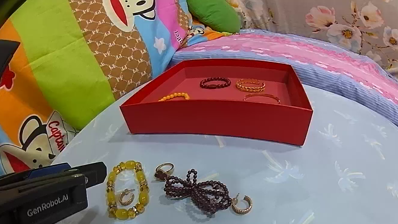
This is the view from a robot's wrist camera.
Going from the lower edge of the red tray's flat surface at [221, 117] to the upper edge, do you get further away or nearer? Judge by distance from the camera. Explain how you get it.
Normal (right, down, forward): x=-0.28, y=0.51, z=-0.81
Result: Nearer
